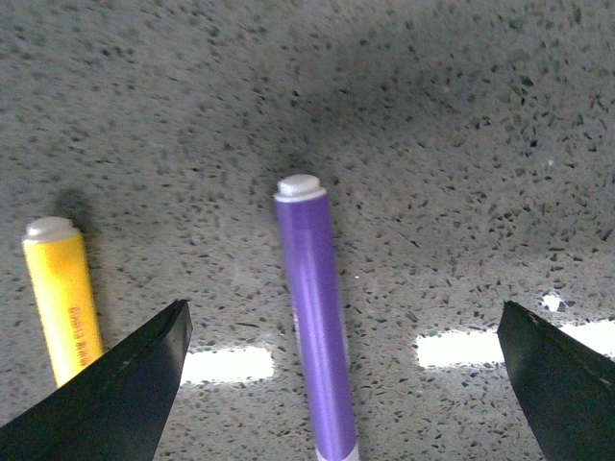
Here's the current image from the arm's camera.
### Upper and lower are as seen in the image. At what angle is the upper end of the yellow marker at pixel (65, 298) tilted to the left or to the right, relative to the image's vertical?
9 degrees left

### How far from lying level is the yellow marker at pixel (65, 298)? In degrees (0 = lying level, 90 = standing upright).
0 degrees

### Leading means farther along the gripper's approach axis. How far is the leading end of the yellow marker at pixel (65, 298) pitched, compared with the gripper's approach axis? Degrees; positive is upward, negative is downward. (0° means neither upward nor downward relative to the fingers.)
74

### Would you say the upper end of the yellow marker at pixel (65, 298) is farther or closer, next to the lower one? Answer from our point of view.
closer

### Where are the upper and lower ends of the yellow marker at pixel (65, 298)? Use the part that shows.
(52, 216) and (79, 380)

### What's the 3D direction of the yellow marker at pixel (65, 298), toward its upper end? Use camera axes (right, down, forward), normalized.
x=0.00, y=-0.98, z=-0.22

